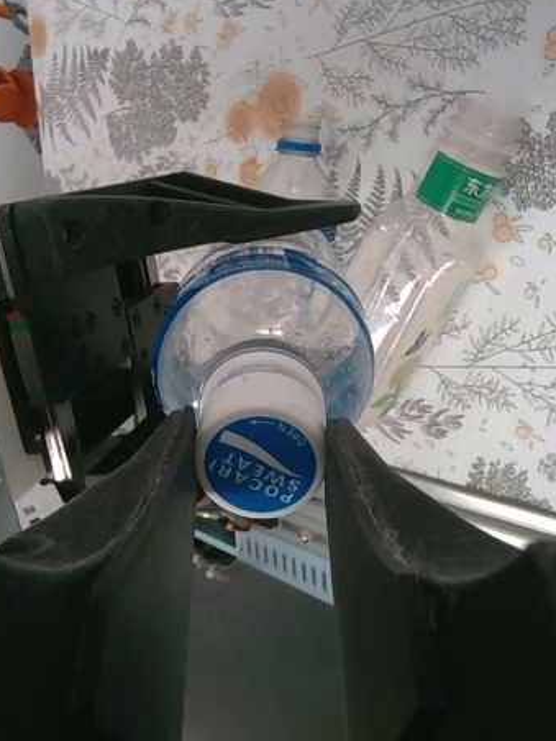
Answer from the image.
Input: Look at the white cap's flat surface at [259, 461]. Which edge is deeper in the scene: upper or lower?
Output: lower
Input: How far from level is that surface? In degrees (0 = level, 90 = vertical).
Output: 43°
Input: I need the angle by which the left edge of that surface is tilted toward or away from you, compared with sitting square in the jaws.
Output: 1° away
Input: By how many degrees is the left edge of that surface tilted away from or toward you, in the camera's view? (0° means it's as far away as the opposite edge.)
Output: 3° away
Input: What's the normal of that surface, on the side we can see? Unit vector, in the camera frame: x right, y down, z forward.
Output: x=-0.02, y=0.38, z=-0.93
